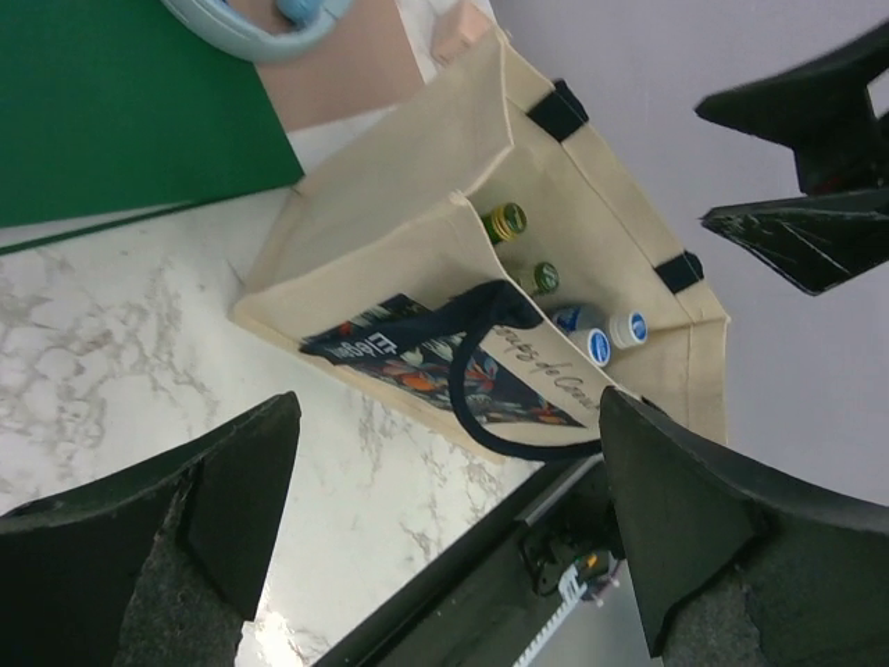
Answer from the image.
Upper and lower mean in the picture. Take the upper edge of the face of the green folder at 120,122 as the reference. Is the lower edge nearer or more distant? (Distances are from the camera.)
Nearer
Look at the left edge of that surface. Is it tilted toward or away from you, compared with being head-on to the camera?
Toward
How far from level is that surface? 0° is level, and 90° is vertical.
13°
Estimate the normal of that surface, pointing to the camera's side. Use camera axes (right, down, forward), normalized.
[0.78, -0.23, -0.58]
